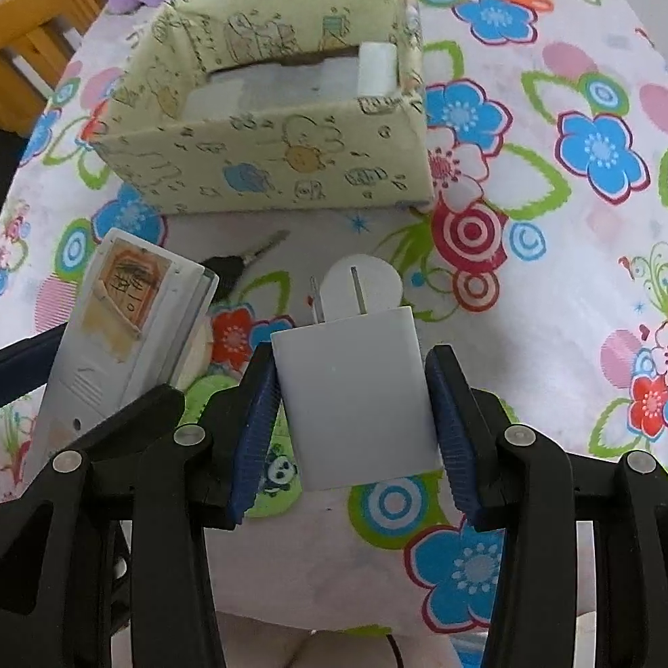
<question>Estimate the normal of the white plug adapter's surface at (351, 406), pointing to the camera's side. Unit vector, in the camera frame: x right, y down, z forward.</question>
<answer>x=-0.13, y=-0.09, z=-0.99</answer>
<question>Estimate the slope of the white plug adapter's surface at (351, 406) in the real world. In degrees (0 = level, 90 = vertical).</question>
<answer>7°</answer>
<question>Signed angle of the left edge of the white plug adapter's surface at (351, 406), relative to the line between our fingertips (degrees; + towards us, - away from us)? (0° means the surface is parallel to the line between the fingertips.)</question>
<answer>-5</answer>
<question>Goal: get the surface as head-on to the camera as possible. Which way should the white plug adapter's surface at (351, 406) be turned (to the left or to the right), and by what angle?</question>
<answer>Turn it right by 5°</answer>
